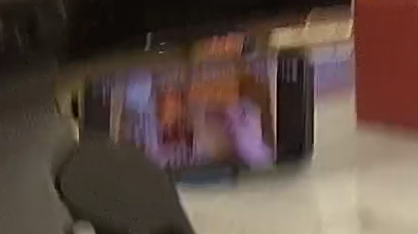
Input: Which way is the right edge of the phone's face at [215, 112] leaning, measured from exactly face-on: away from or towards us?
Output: towards us
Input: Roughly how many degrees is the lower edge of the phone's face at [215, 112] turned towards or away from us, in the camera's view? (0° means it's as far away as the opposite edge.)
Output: 3 degrees towards us
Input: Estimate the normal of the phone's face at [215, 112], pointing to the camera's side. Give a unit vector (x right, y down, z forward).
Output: x=-0.28, y=-0.04, z=-0.96
